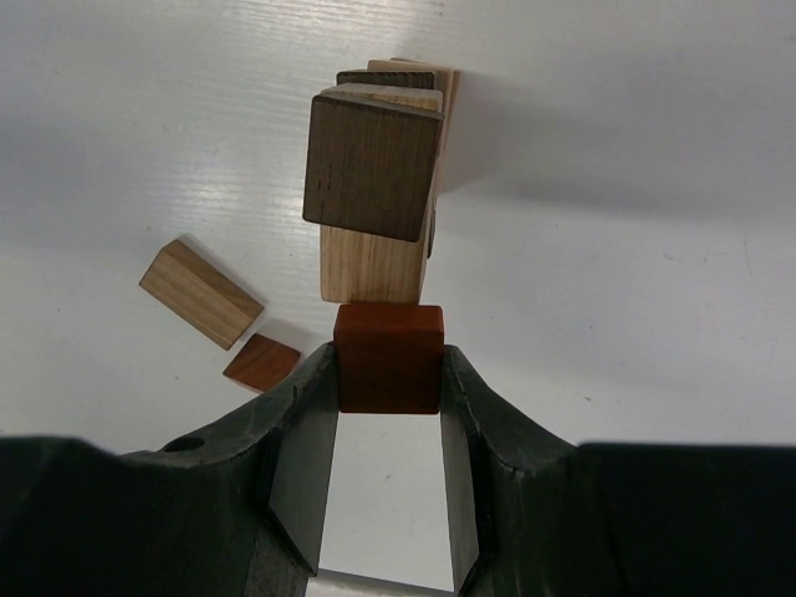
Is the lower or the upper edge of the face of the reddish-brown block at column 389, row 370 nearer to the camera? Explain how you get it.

Normal (right, down, forward): (-0.05, 0.39, -0.92)
Result: upper

